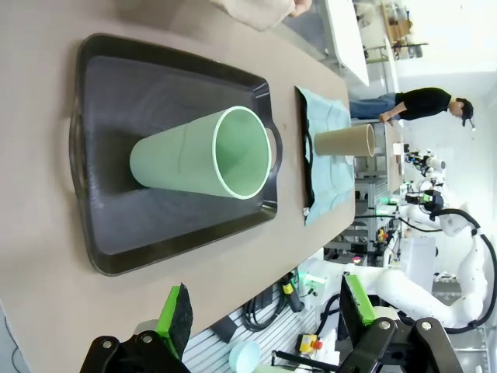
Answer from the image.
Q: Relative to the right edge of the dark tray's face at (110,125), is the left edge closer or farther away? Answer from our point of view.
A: closer
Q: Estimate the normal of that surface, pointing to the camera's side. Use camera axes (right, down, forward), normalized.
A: [0.80, 0.00, -0.60]
